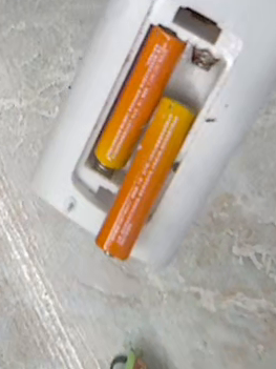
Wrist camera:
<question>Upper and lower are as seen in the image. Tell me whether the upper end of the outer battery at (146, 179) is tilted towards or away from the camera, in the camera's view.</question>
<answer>Towards</answer>
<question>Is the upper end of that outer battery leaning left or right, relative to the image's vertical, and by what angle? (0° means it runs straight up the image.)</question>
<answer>24 degrees right</answer>
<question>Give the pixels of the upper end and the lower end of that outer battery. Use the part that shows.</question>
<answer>(179, 103) and (111, 256)</answer>
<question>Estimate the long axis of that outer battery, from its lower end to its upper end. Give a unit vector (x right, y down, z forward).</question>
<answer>x=0.41, y=-0.85, z=-0.33</answer>
